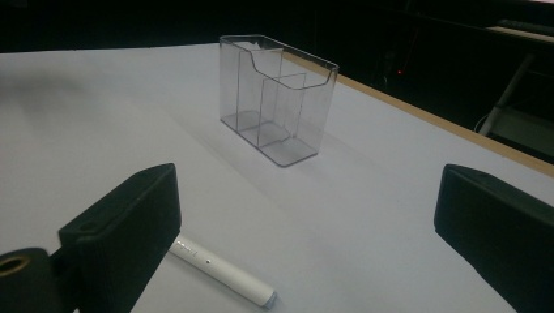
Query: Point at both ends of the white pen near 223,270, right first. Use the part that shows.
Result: 275,300 and 173,241
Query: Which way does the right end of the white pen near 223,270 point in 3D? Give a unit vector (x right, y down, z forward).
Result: (0.89, 0.36, -0.30)
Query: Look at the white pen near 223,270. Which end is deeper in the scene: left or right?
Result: Left
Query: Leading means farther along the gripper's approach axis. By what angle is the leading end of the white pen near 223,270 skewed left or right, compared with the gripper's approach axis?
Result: Left by 66°
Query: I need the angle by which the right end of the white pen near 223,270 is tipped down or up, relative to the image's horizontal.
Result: Down by 30°
